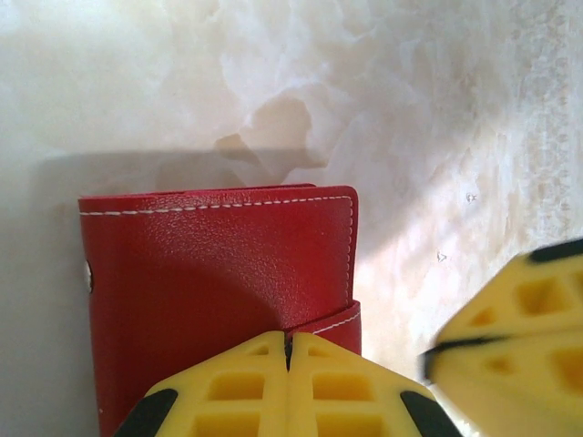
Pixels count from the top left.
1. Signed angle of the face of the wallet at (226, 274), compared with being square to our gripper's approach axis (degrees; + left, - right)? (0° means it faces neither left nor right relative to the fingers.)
-40
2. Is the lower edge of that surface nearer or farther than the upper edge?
farther
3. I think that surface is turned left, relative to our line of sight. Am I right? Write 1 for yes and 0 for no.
0
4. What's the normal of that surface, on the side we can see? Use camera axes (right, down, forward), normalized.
(0.62, 0.10, -0.77)
